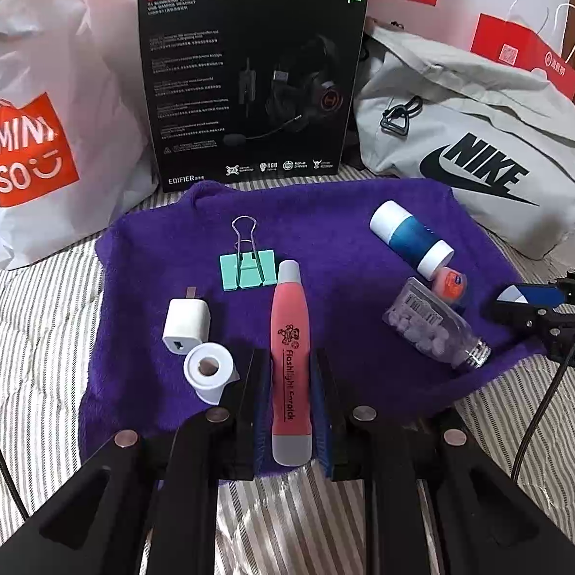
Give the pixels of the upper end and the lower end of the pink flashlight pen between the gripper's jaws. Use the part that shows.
(287,260) and (293,466)
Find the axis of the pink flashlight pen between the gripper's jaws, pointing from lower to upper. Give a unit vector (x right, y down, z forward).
(-0.03, -0.95, 0.32)
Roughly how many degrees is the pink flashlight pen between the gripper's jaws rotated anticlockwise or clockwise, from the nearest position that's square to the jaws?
anticlockwise by 2 degrees
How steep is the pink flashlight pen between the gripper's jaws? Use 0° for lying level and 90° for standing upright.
17 degrees
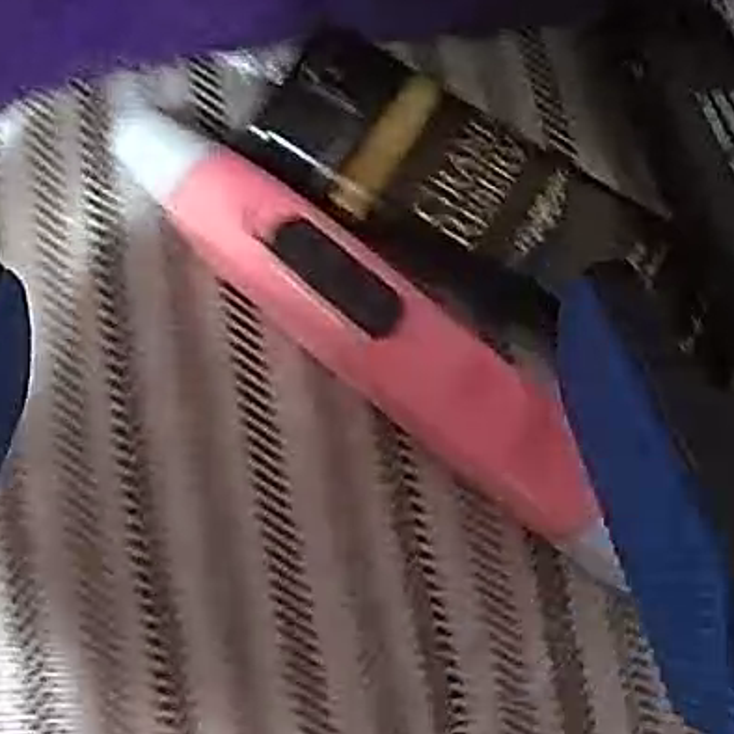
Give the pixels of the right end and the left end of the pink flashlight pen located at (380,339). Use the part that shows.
(641,558) and (126,109)
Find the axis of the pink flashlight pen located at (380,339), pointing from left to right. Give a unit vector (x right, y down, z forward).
(0.74, 0.67, -0.07)
